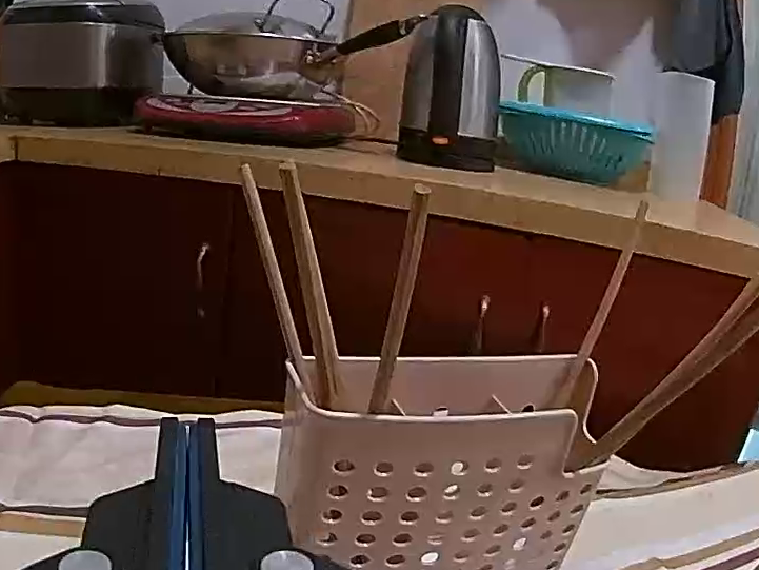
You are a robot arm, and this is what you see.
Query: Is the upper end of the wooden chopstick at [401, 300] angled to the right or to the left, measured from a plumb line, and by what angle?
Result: Right by 3°.
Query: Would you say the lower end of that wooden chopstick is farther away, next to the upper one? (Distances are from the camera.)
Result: Yes.
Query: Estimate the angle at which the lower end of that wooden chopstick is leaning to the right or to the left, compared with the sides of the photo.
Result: Left by 12°.
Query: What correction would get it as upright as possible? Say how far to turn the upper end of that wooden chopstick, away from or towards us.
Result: Turn it away from us by 15°.
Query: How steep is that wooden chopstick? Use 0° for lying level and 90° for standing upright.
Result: 74°.
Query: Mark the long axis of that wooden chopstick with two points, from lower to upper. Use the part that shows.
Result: [374, 414] and [424, 185]
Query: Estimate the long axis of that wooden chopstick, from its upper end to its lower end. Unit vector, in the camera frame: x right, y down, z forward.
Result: [-0.16, 0.83, 0.53]
